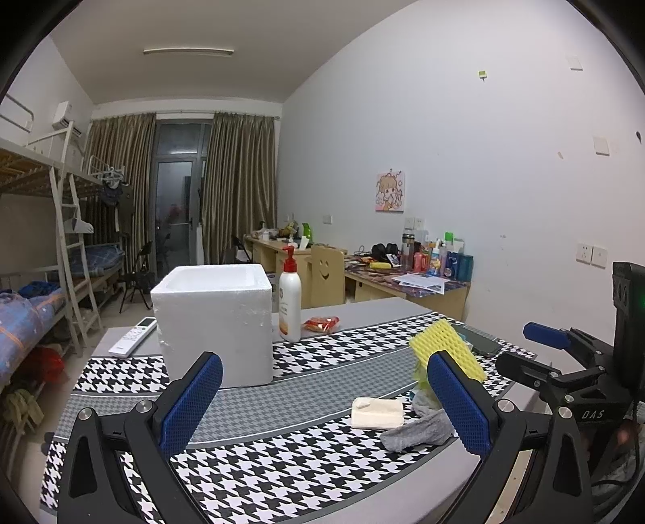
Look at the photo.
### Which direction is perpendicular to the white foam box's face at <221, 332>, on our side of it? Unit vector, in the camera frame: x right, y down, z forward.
(0.33, 0.18, -0.93)

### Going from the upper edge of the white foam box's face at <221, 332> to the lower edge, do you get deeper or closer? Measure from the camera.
deeper

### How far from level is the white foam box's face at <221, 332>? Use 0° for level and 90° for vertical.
90 deg

